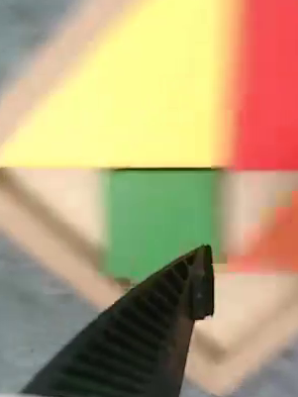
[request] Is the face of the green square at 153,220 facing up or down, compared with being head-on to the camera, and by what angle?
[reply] 21° down
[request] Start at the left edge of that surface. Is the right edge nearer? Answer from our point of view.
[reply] Yes
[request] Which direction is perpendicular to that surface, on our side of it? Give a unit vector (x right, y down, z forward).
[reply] [-0.17, 0.32, -0.93]
